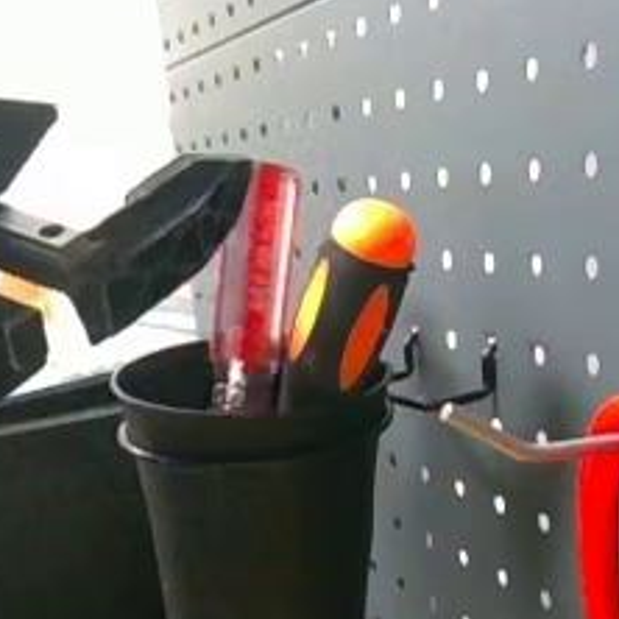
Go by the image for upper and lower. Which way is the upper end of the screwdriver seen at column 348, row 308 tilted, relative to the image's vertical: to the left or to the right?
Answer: To the right
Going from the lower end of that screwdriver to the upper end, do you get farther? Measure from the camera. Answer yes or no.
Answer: No
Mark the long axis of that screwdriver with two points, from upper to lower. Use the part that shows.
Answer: column 385, row 202 and column 311, row 410
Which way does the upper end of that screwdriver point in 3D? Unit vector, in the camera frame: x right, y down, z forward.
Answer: [0.29, -0.85, -0.43]
